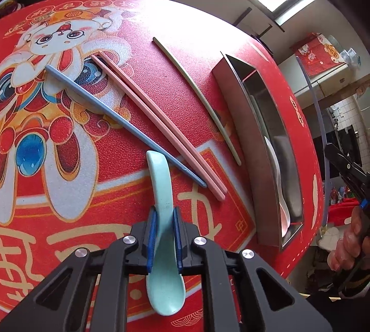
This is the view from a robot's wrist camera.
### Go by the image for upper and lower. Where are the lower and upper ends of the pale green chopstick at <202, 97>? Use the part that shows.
<240, 165> and <153, 37>

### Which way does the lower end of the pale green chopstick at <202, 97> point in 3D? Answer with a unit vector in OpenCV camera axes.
(0.48, 0.88, 0.03)

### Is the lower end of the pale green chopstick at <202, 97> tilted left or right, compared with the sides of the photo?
right

